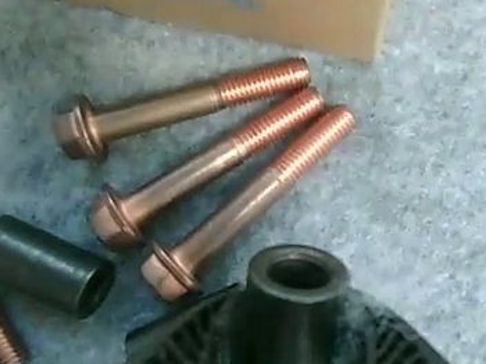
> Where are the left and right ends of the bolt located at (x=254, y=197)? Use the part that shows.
(x=154, y=288) and (x=349, y=110)
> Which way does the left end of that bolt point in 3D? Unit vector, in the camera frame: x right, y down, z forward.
[-0.74, 0.67, -0.09]
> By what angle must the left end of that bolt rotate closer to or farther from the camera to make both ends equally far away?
Turn it 5° farther from the camera
